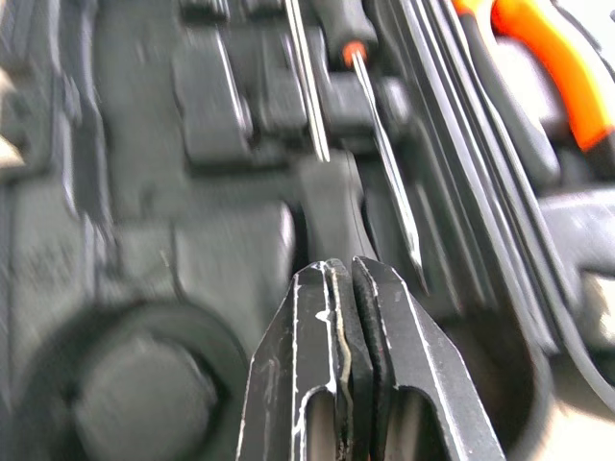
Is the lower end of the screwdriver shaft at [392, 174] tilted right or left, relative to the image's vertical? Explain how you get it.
Ends: lower [426, 291]; upper [356, 51]
Result: right
